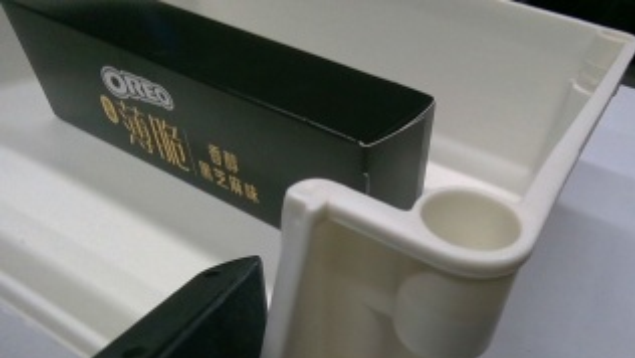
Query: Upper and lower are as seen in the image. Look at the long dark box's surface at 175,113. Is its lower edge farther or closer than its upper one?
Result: Farther
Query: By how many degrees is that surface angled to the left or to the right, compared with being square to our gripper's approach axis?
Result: To the left by 29°
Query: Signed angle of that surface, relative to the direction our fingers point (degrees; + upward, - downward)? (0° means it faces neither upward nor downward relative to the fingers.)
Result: -20
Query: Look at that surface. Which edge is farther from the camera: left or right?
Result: The left edge
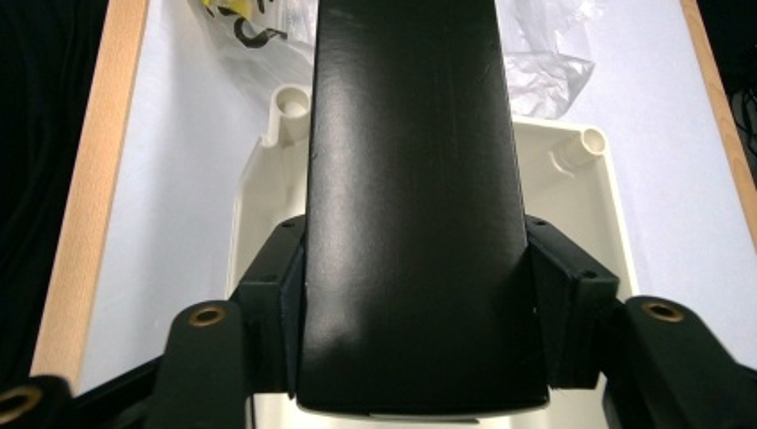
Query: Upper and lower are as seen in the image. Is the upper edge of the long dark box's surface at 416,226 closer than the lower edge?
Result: No
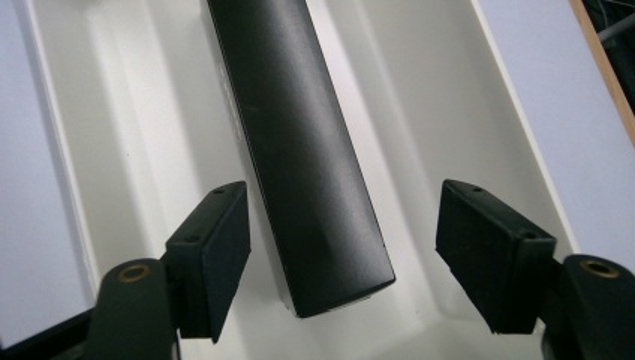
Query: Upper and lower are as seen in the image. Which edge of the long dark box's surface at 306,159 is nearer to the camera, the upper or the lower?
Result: The lower edge
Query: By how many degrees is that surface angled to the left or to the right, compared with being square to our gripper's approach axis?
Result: To the right by 16°
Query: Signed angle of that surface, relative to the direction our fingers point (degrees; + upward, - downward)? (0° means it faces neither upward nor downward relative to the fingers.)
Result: 29
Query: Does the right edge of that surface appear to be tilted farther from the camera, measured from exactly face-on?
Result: Yes
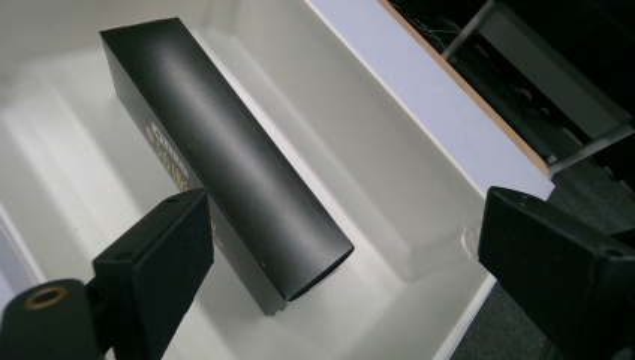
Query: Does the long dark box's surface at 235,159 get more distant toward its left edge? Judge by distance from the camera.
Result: No
